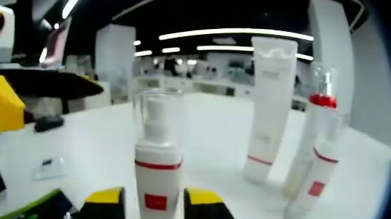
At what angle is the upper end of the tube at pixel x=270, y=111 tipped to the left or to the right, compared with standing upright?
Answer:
left by 1 degree
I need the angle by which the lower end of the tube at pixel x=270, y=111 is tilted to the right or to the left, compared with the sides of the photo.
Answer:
left by 8 degrees
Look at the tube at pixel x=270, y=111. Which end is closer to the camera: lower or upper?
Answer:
upper
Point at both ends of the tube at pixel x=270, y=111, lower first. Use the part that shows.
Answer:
x=252, y=182 and x=271, y=37
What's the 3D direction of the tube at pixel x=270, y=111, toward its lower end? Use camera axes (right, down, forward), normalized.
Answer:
[-0.07, 0.98, 0.17]
